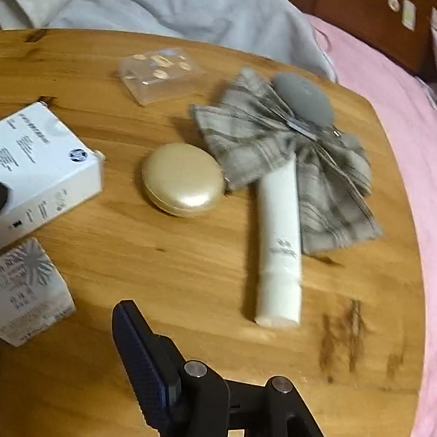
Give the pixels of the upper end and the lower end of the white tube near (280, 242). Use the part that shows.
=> (271, 157) and (277, 327)
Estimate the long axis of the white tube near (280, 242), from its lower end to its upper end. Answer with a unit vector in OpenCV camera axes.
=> (0.04, -0.84, 0.54)
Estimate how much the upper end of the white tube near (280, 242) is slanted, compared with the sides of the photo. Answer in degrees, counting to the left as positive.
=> 2
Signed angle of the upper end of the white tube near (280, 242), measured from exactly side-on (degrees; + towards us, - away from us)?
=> -31
